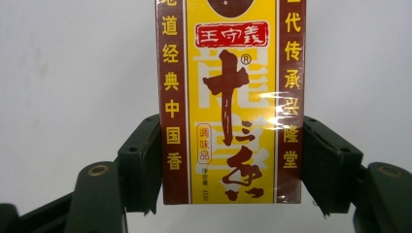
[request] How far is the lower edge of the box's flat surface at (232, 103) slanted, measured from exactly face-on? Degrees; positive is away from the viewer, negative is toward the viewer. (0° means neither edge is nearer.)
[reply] 5
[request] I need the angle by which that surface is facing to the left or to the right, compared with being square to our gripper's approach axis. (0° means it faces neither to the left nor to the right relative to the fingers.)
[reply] left by 2°
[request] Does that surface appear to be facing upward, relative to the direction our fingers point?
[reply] yes
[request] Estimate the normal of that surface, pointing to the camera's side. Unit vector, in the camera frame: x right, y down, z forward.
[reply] (-0.03, 0.14, -0.99)
